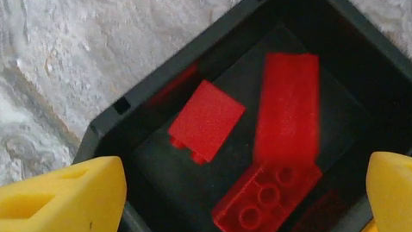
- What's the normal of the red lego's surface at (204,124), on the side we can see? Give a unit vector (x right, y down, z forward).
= x=-0.12, y=-0.14, z=-0.98
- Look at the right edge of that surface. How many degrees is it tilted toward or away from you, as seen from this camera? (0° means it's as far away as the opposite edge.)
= 7° toward me
